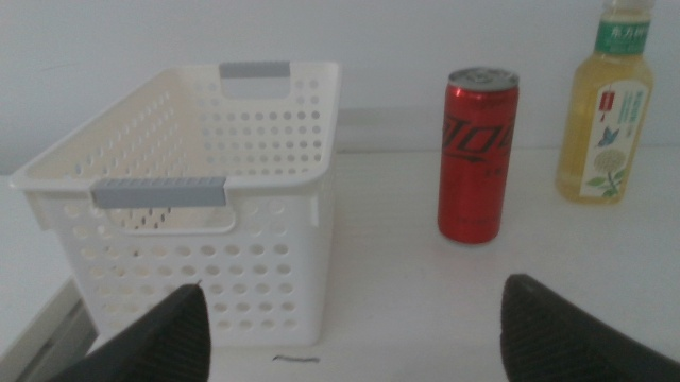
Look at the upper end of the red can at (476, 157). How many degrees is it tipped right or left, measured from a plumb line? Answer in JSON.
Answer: {"direction": "none", "degrees": 0}
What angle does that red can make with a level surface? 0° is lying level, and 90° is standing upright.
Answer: 86°
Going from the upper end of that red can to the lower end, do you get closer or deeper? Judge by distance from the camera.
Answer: deeper
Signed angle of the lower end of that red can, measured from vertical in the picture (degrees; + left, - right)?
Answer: 5
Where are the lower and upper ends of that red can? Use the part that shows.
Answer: (467, 243) and (484, 68)
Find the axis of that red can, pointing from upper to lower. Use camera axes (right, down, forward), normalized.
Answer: [0.07, 0.85, 0.53]
